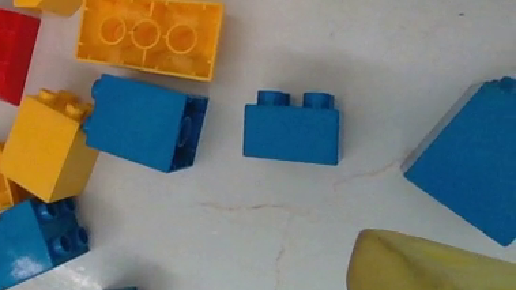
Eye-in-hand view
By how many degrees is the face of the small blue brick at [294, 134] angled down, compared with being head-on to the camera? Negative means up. 2
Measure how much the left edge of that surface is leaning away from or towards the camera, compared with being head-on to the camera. 7° away
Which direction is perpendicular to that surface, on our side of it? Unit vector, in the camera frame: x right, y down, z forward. (-0.19, 0.05, -0.98)
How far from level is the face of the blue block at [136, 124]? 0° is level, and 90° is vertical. 1°
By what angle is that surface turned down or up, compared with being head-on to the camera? 1° down
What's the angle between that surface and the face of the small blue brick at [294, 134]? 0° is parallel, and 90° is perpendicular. 1°
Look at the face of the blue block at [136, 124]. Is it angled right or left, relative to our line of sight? Left
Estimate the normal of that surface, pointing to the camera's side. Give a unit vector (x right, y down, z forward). (-0.20, 0.05, -0.98)
